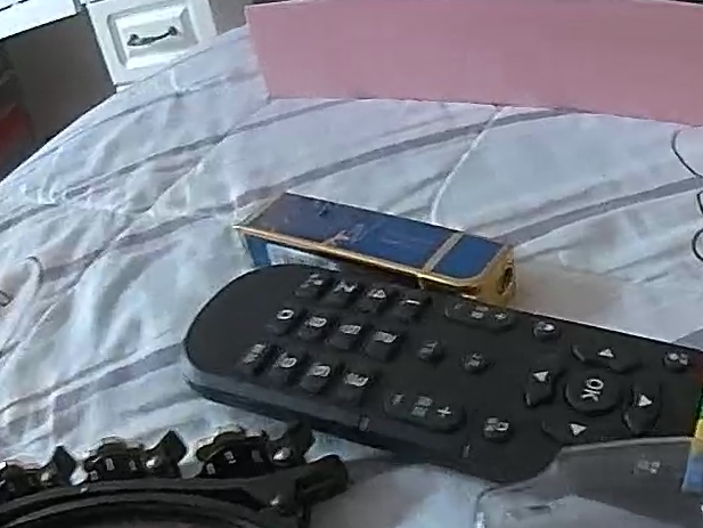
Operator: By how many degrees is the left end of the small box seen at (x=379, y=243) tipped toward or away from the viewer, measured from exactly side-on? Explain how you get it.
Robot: Ends: left (x=242, y=207); right (x=516, y=281)
Axis, right to left (right, down, forward): [-0.77, -0.23, 0.60]
Result: 37 deg away
